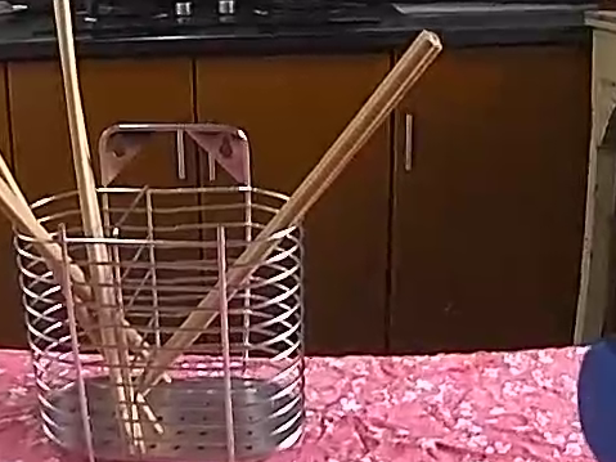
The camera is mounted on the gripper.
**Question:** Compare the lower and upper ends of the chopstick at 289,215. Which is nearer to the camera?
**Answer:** upper

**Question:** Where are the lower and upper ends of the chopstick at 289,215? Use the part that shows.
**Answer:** 137,390 and 437,36

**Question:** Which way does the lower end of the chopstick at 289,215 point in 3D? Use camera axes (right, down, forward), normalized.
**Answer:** x=-0.64, y=0.74, z=0.22

